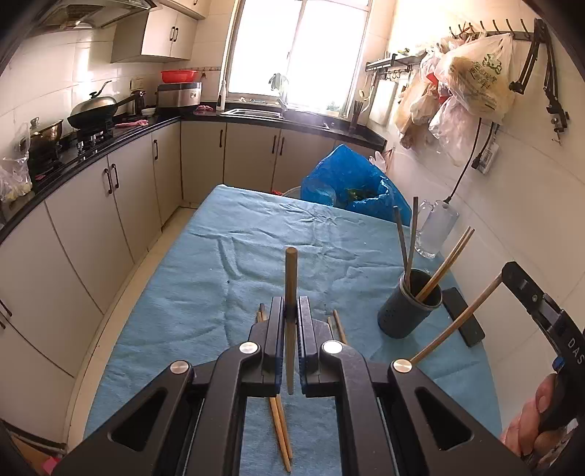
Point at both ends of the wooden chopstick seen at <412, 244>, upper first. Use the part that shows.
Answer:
<416, 196> and <404, 291>
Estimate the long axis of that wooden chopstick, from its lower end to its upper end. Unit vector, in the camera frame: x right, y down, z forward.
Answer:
[-0.11, -0.91, -0.39]
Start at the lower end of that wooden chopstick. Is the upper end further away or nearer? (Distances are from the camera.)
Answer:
Nearer
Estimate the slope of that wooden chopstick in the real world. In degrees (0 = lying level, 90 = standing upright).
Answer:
67 deg
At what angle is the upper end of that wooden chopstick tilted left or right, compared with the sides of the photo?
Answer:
7 deg right
